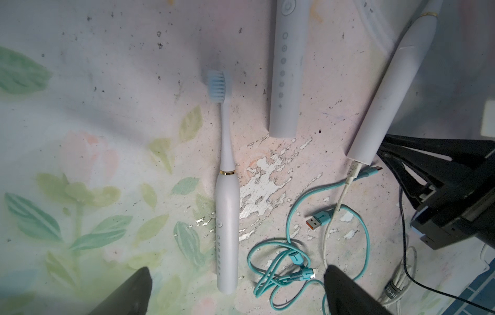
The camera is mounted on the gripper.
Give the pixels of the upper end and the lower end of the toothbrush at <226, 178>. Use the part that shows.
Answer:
<223, 70> and <230, 294>
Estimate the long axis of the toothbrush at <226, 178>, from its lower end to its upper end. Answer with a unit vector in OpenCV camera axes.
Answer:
x=0.00, y=-0.97, z=-0.26
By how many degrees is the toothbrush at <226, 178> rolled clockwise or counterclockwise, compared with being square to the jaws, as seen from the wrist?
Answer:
0°
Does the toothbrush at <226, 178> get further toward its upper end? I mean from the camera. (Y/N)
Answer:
N
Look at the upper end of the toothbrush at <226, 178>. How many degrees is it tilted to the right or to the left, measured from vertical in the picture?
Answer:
2° left
